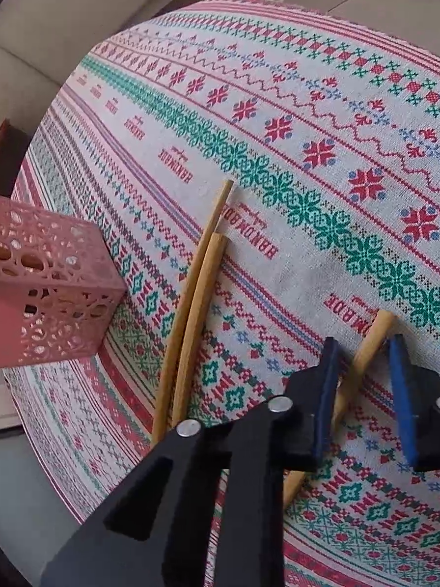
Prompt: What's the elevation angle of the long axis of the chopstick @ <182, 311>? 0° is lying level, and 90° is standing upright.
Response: 1 deg

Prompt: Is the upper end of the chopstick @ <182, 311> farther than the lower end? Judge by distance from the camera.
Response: no

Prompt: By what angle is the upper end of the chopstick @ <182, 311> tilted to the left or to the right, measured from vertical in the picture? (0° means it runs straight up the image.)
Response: 15 deg right

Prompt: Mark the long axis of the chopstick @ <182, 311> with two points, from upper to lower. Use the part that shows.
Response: <230, 180> and <157, 447>

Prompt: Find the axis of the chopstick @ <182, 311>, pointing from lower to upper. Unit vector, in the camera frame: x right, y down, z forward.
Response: (0.32, -0.93, -0.18)

